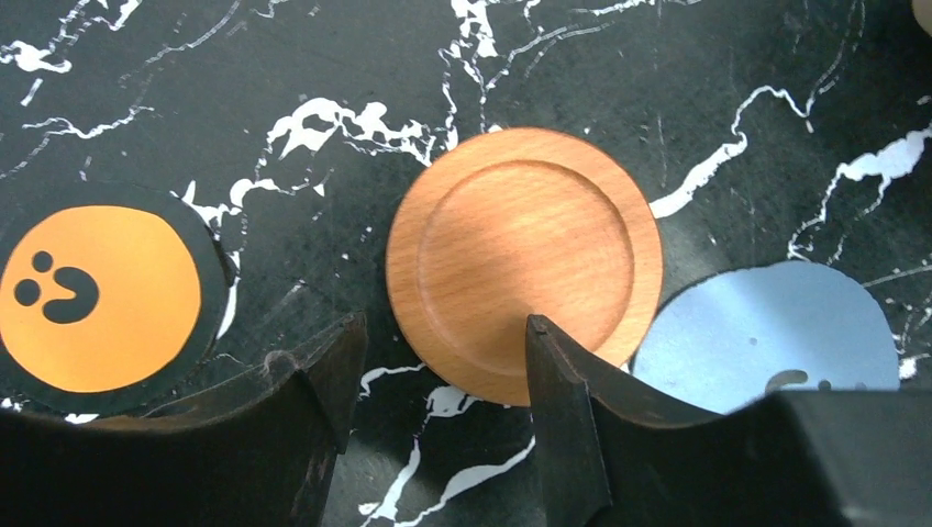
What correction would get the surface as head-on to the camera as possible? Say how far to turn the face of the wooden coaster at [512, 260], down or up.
0 degrees.
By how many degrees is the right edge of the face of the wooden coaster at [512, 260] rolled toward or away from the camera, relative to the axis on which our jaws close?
4 degrees toward the camera.
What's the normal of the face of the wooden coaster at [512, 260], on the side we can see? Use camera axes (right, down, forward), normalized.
[-0.05, 0.01, -1.00]
